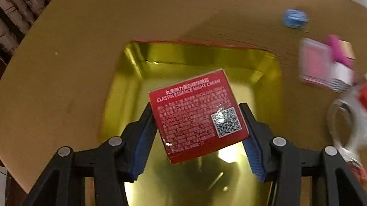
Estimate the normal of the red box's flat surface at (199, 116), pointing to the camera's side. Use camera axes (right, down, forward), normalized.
x=-0.10, y=-0.18, z=-0.98
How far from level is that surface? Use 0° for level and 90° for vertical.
7°
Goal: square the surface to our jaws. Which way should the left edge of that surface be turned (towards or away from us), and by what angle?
turn it 2° towards us
